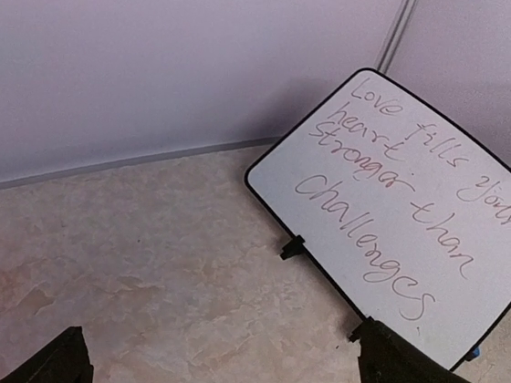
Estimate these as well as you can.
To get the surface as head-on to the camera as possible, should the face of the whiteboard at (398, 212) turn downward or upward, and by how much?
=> Turn it 19° downward.
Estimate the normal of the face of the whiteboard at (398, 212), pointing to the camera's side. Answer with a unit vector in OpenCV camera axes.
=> (-0.33, -0.39, -0.86)
